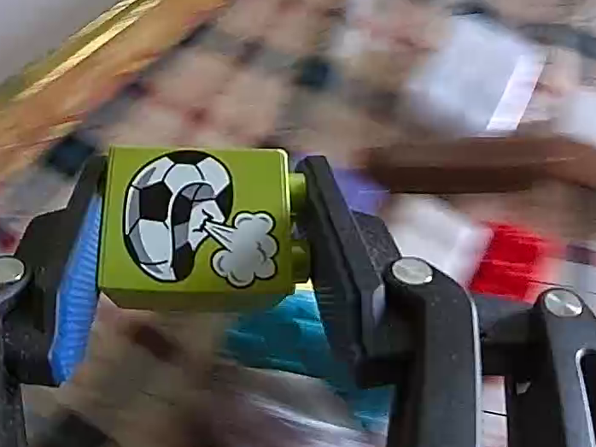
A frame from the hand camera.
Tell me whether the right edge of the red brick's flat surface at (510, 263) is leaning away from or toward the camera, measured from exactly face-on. away from the camera
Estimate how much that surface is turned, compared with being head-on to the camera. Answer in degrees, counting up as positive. 28
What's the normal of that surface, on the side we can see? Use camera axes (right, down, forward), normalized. x=0.08, y=-0.49, z=-0.87
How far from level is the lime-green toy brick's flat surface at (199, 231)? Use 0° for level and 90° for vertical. 10°
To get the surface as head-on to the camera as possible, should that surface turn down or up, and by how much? turn it 16° down
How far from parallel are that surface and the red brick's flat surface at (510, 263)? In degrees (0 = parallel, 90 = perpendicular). 14°
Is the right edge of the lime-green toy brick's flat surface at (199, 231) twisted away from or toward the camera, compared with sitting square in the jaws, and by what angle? 0°
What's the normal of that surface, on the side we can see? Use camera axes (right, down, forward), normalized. x=0.16, y=-0.28, z=-0.95
